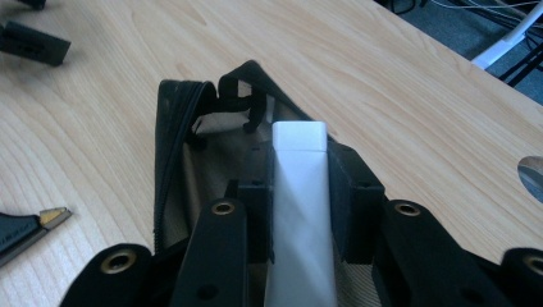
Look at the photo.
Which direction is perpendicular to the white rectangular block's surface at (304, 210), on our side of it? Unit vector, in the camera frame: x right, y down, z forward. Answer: [0.01, -0.39, -0.92]
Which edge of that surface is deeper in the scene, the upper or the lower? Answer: upper
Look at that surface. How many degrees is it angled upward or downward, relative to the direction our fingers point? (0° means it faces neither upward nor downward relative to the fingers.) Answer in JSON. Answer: {"direction": "up", "degrees": 41}
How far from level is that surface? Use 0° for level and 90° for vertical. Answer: 10 deg
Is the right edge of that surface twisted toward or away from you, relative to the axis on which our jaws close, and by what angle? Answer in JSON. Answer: {"direction": "none", "degrees": 0}
